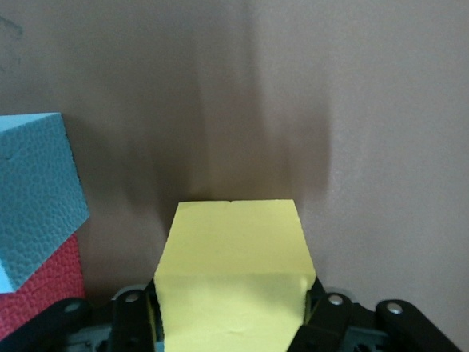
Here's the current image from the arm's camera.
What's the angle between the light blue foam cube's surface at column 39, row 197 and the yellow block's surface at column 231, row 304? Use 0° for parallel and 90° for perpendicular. 87°.
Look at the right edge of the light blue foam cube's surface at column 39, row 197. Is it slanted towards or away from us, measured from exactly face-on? Away.
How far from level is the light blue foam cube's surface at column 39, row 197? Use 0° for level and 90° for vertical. 90°.
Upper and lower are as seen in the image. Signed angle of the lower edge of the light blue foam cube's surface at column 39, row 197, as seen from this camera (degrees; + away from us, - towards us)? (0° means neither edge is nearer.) -5
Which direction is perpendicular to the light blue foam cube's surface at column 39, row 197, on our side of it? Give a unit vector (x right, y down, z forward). [0.99, -0.09, -0.10]
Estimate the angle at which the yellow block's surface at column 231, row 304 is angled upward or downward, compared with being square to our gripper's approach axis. 12° down.
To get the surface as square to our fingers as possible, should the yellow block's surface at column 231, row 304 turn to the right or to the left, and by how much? Turn it 3° left.
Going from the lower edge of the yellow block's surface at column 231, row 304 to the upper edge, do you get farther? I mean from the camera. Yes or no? No.
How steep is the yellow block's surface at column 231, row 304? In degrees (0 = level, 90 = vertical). 4°.
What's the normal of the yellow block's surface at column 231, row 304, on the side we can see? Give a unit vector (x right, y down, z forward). [-0.01, 0.34, -0.94]
